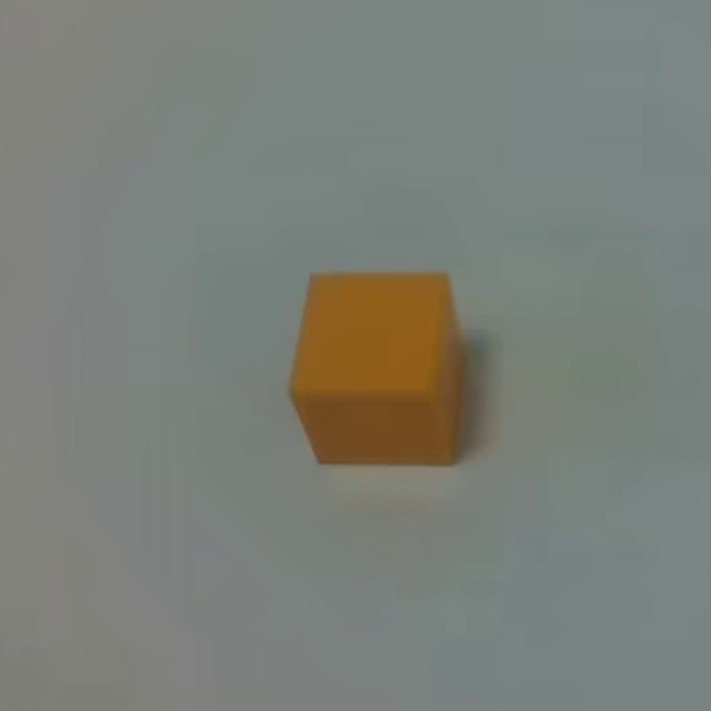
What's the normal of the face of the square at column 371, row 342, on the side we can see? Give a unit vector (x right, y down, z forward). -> (-0.17, -0.55, -0.82)
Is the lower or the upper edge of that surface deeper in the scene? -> Upper.
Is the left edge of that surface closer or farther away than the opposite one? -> Farther away.
